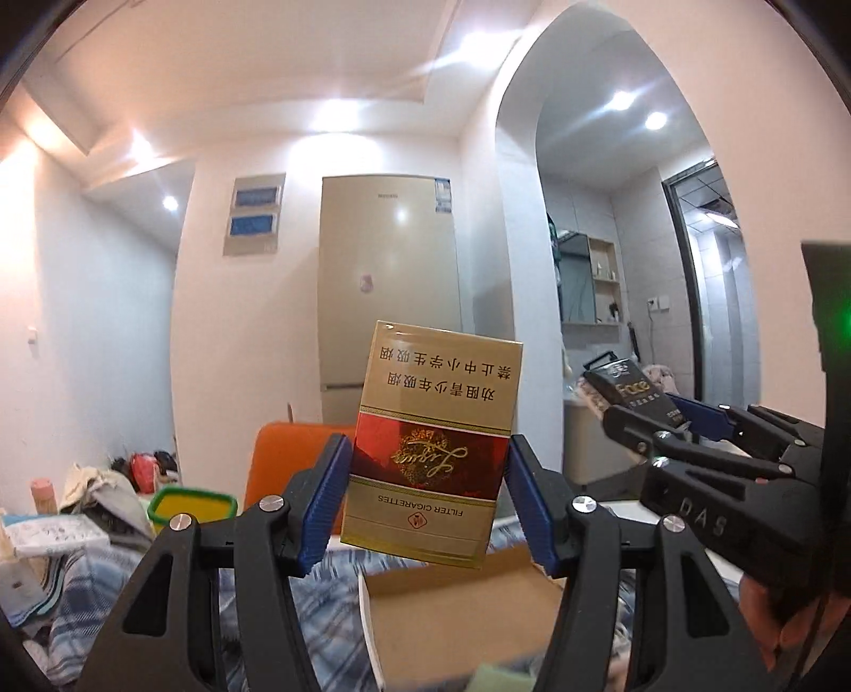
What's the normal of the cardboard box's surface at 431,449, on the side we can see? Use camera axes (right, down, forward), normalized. [-0.08, -0.18, -0.98]
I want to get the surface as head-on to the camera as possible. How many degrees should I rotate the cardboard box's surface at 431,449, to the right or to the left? Turn it right by 3 degrees
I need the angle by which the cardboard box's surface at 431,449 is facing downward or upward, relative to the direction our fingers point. Up by 24 degrees
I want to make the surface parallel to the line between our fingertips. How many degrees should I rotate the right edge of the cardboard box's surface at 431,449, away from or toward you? Turn it away from me by 5 degrees
